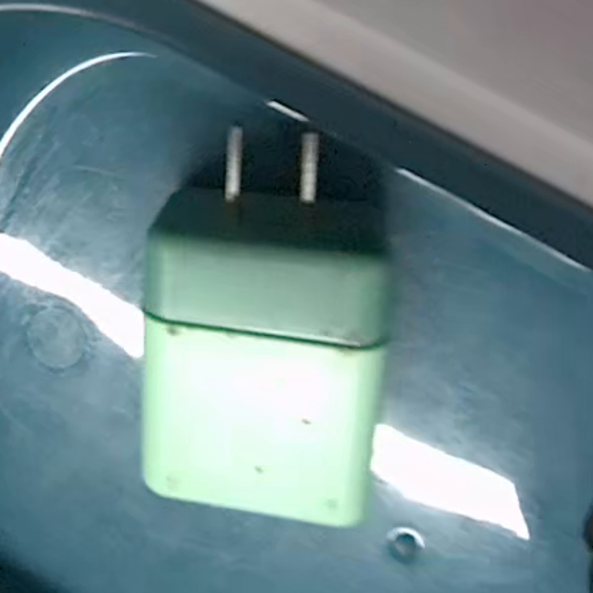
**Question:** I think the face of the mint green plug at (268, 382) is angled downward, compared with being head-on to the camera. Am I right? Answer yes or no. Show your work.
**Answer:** Normal (right, down, forward): x=-0.06, y=0.36, z=-0.93
Result: yes

